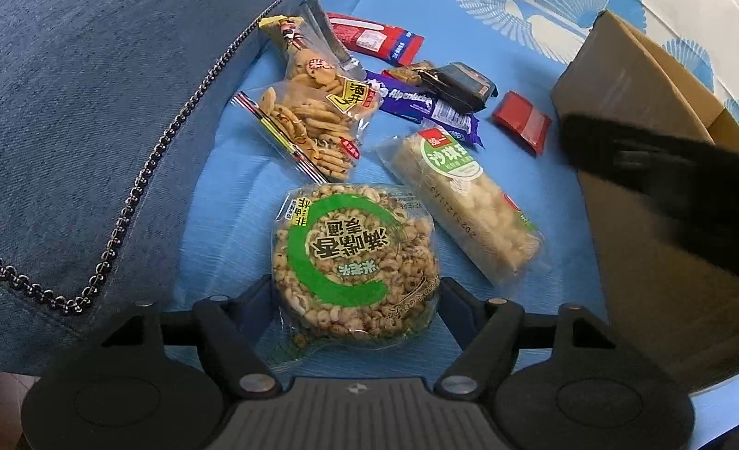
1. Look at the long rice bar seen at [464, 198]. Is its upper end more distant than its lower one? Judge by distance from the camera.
Yes
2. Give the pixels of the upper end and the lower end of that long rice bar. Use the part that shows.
[399, 126] and [524, 273]
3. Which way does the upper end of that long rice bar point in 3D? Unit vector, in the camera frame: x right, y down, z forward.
(-0.56, -0.77, 0.32)
